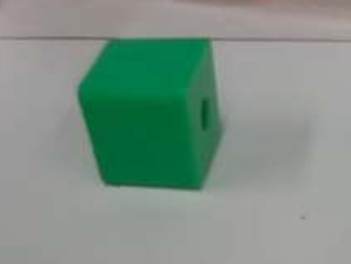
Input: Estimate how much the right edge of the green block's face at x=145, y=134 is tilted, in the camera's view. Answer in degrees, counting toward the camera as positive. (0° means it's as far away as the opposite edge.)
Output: 19
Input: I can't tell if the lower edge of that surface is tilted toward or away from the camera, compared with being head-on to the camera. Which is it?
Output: away
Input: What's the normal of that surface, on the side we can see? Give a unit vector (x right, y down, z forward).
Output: [-0.26, 0.39, -0.88]
